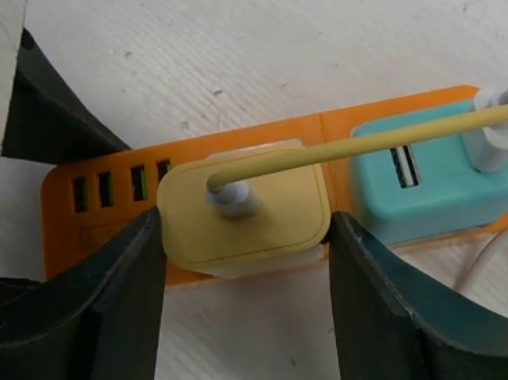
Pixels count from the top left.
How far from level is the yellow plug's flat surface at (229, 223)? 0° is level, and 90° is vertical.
1 degree
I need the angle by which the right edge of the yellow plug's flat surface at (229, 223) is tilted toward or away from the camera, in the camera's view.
12 degrees toward the camera
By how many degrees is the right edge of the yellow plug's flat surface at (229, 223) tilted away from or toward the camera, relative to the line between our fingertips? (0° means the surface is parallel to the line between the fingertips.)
9 degrees toward the camera
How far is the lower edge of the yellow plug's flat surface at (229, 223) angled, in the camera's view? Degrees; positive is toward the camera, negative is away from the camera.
8
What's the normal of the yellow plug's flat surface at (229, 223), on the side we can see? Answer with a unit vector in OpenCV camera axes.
(-0.16, -0.19, -0.97)
